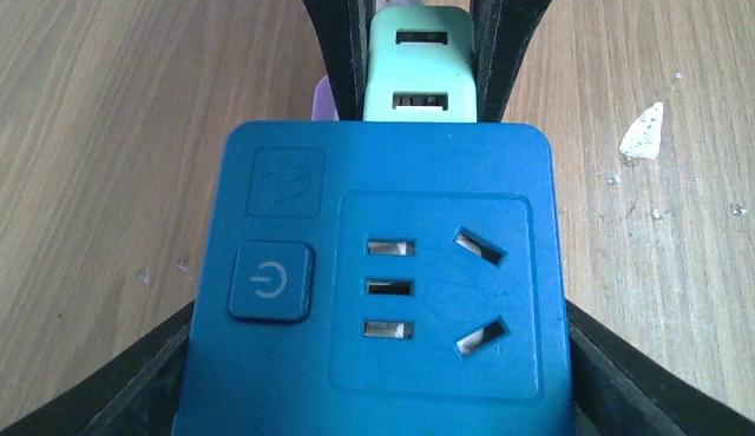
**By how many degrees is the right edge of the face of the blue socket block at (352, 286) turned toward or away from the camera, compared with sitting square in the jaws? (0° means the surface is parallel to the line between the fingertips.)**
Toward the camera by 4 degrees

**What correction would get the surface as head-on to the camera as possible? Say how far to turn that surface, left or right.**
Turn it right by 7 degrees

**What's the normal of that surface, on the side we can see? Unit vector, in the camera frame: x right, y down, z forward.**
x=-0.07, y=-0.24, z=-0.97

